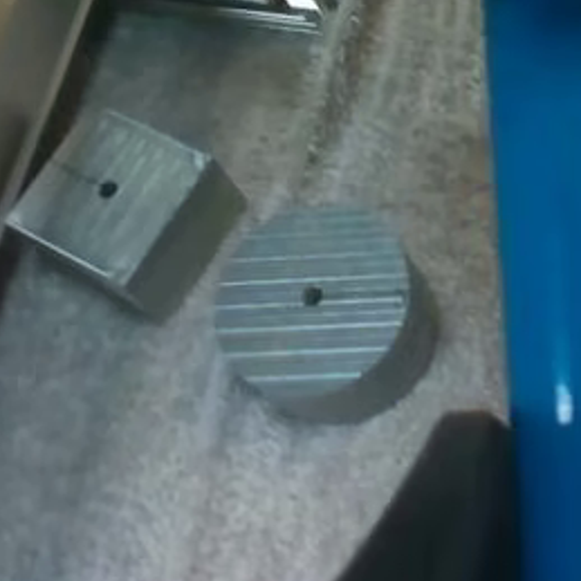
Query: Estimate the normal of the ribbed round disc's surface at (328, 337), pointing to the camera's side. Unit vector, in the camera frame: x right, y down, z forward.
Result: x=-0.31, y=-0.32, z=-0.89
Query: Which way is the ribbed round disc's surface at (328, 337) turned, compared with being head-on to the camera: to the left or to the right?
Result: Left.
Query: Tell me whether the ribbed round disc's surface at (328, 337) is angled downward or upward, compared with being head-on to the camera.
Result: Up.
